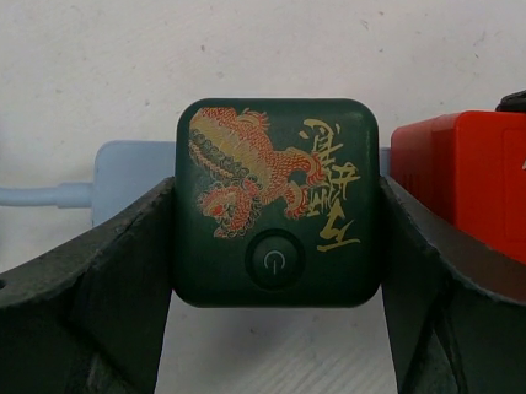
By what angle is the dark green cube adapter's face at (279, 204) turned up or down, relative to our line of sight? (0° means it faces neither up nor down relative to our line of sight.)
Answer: 2 deg up
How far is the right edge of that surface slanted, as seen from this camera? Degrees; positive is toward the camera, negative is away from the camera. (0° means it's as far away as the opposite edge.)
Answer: 2
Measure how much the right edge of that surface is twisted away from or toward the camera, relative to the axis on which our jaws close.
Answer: 0 deg
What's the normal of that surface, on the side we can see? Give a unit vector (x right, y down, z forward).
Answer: [-0.07, -0.05, -1.00]
